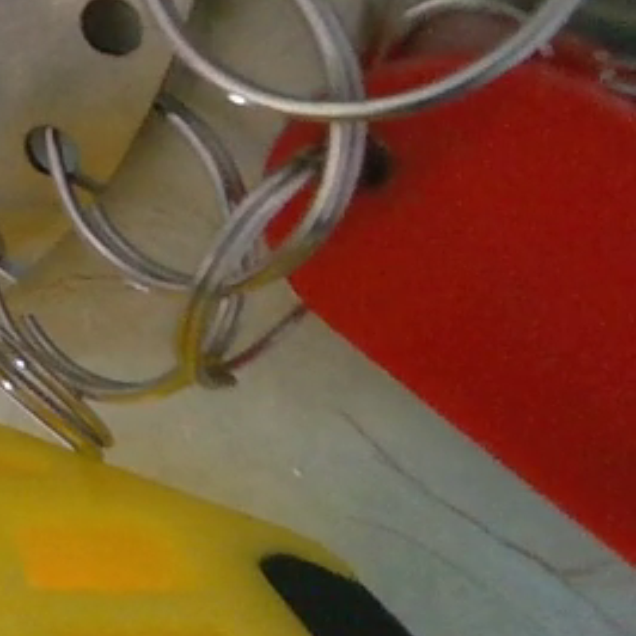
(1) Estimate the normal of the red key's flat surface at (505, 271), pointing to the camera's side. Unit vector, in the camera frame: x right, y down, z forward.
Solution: (-0.32, 0.28, -0.91)
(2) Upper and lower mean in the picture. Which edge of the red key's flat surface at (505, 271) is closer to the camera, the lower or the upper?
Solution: Upper.
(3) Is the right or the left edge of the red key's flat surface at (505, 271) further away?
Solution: Left.
